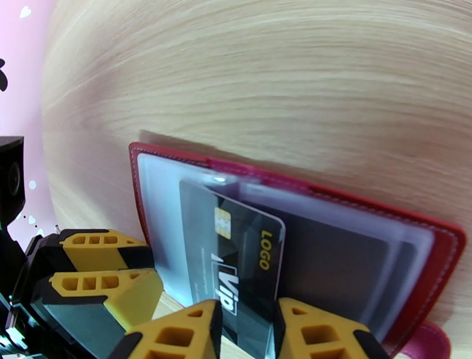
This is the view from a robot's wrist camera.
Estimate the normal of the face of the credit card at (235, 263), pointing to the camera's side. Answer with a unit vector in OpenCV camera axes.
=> (-0.66, 0.20, -0.73)
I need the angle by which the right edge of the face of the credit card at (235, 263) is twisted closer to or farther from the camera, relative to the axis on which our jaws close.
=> closer by 39°
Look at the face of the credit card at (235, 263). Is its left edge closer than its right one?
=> no
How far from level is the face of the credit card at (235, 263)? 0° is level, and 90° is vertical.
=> 5°
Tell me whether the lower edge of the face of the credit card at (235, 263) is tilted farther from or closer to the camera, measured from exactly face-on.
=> farther
